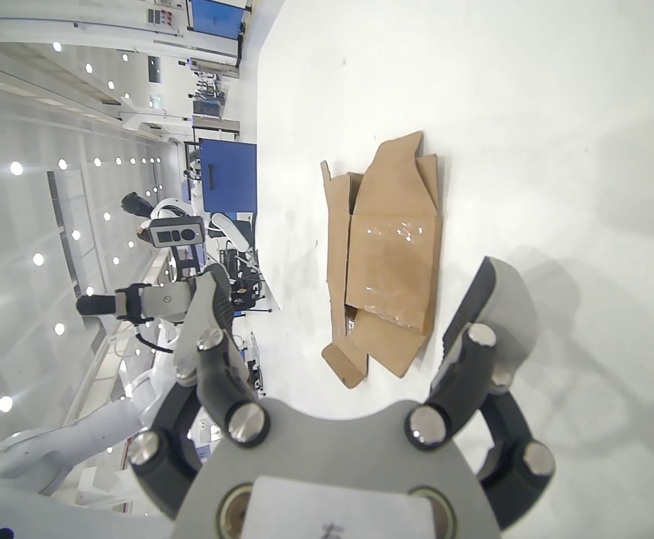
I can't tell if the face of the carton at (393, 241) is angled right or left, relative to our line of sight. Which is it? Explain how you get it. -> Normal (right, down, forward): (-0.80, 0.06, -0.60)
Result: left
